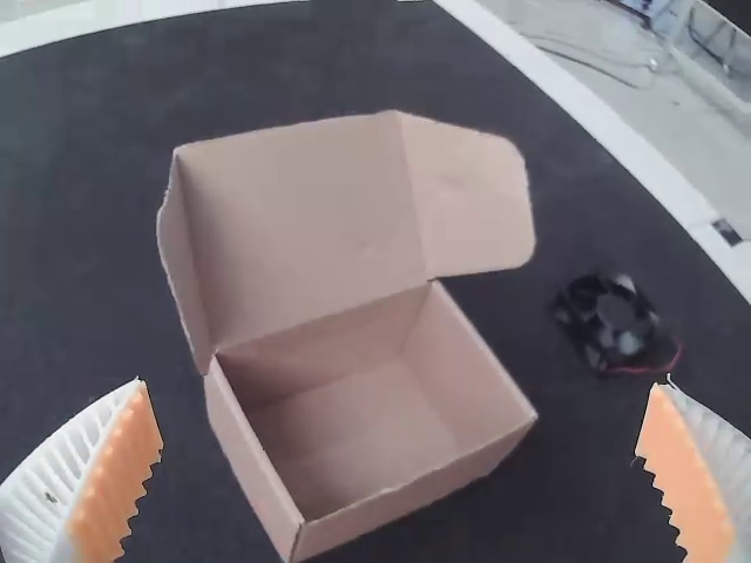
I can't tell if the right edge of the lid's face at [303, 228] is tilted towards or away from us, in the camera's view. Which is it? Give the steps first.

Normal (right, down, forward): (0.55, 0.12, -0.83)
Result: Away.

